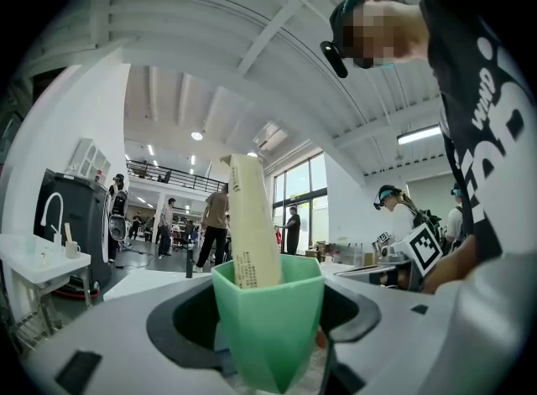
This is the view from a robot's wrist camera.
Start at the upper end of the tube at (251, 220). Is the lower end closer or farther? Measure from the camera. closer
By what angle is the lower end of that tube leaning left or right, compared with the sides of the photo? right by 6°
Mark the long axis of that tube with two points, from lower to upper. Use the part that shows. (259, 288) and (245, 153)
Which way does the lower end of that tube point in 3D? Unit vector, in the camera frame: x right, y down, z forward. [0.15, 0.86, -0.48]
